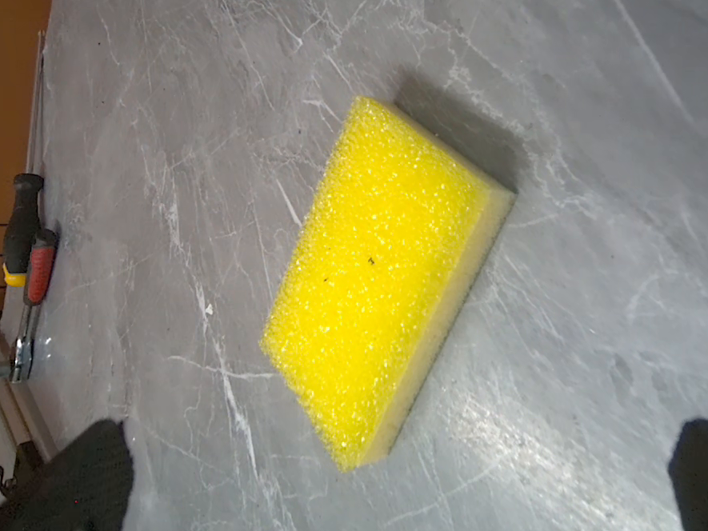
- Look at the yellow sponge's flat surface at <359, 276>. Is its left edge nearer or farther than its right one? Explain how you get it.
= Normal (right, down, forward): [-0.72, 0.05, -0.69]
Result: Farther
